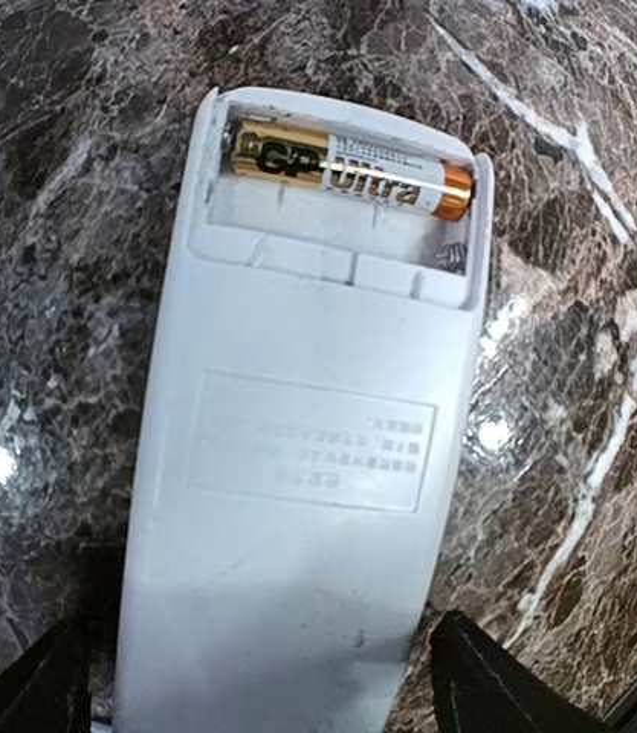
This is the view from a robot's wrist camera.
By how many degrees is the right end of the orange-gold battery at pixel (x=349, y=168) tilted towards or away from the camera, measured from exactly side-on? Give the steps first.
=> Ends: right (x=471, y=198); left (x=225, y=146)
Axis, left to right (right, down, forward): (0.97, 0.15, 0.19)
Result: 12 degrees away.
